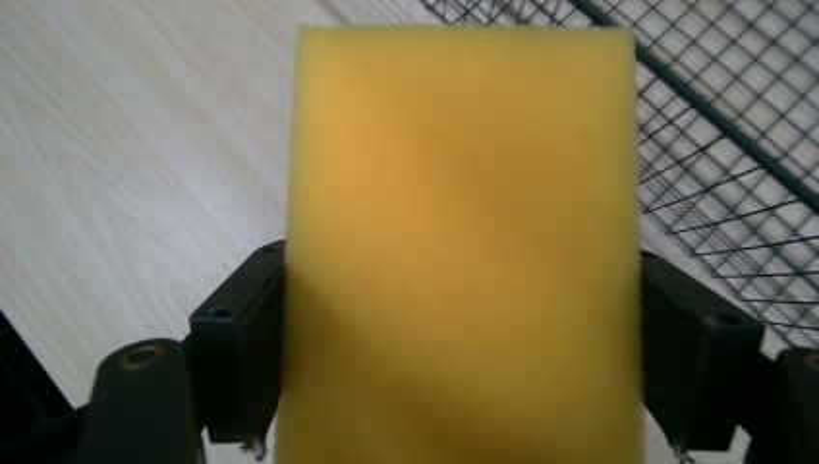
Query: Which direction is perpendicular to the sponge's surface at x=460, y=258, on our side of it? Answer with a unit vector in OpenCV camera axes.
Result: [-0.02, -0.04, -1.00]
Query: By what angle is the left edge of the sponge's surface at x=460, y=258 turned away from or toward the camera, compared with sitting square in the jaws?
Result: Away from the camera by 2°.
